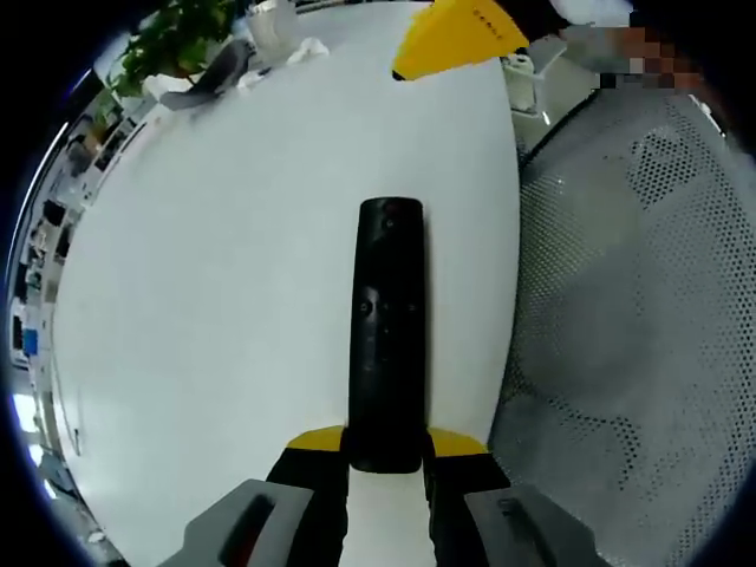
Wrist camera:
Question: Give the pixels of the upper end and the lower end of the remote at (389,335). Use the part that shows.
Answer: (394,197) and (384,473)

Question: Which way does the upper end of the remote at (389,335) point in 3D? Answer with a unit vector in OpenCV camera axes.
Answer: [0.04, -0.97, 0.23]

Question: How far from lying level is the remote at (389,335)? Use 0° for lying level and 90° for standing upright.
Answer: 4 deg

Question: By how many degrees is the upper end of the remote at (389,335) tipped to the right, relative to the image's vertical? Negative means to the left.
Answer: 2

